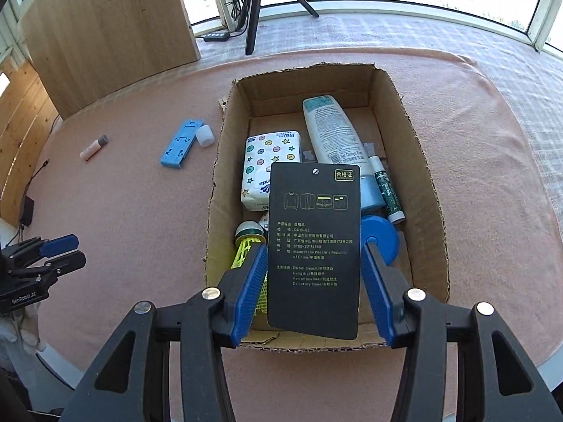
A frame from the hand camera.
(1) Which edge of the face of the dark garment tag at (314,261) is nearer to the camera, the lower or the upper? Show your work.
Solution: Normal (right, down, forward): x=-0.05, y=-0.36, z=-0.93
Result: The lower edge
